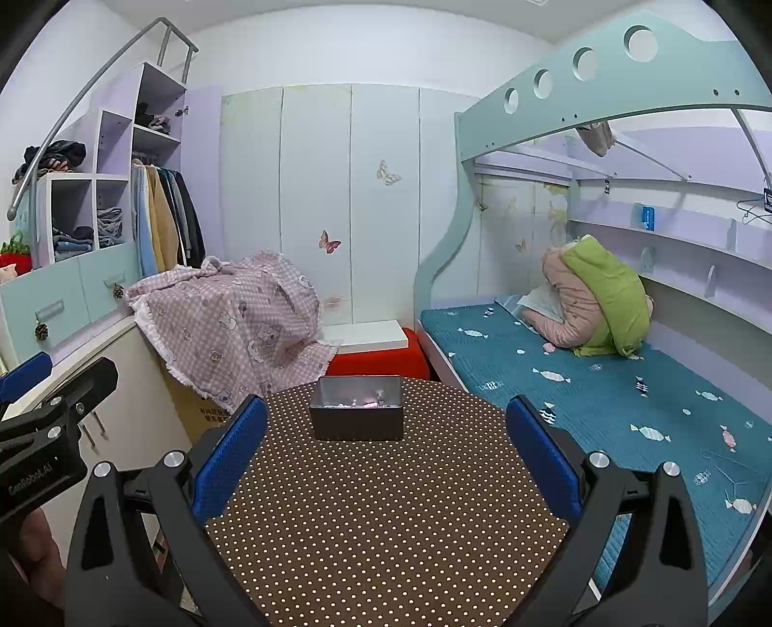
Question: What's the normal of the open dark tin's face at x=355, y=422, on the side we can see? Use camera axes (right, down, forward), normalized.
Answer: (0.01, 0.32, -0.95)

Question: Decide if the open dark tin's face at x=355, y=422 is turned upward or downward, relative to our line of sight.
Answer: down

